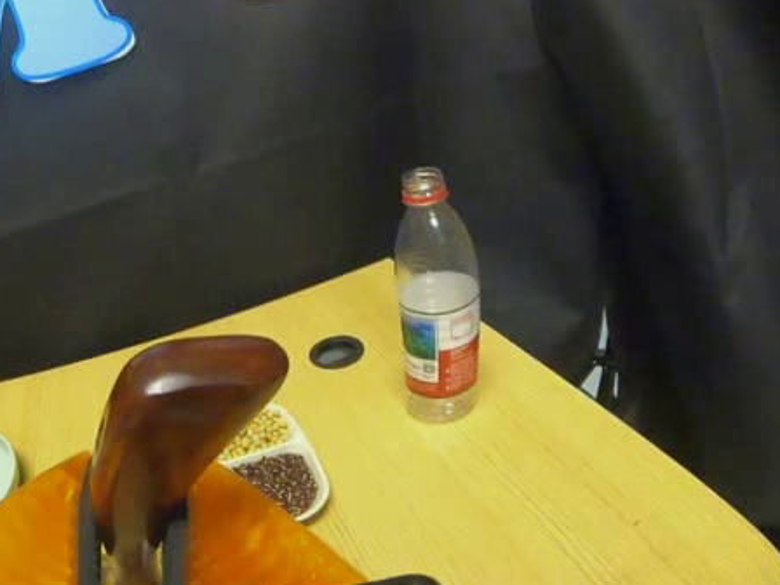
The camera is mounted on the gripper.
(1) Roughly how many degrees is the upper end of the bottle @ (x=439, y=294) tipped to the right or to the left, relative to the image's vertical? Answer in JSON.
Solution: {"direction": "left", "degrees": 4}
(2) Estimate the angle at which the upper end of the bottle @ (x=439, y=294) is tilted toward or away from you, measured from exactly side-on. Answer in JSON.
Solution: {"direction": "toward", "degrees": 26}
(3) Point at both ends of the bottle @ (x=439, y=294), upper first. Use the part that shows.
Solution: (x=422, y=167) and (x=441, y=422)
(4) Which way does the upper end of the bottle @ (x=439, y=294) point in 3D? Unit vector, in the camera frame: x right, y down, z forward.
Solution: (-0.11, -0.91, -0.40)
